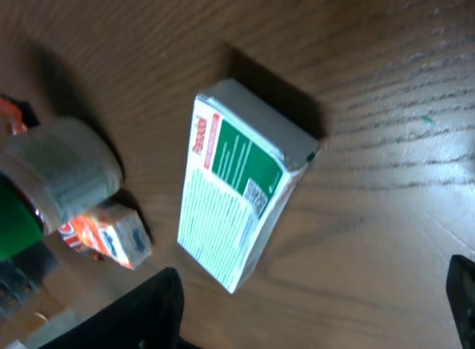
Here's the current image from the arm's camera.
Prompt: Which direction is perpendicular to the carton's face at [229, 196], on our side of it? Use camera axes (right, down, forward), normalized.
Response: [-0.64, 0.48, -0.59]

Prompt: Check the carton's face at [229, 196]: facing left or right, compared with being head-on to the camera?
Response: left

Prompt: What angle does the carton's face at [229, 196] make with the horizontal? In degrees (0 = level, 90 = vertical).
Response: 3°

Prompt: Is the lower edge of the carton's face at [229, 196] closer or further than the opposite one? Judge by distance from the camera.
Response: further

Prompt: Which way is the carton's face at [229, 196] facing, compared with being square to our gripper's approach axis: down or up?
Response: down

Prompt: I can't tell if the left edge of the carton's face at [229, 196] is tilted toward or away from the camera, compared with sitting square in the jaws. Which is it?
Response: away

